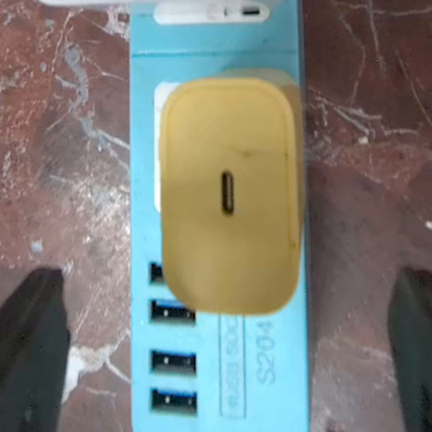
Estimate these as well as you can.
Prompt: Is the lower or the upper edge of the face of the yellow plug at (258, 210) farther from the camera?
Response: the lower edge

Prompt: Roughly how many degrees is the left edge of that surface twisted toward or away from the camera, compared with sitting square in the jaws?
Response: away from the camera by 11°

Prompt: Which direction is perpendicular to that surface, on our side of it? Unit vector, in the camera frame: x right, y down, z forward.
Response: [-0.21, 0.27, -0.94]

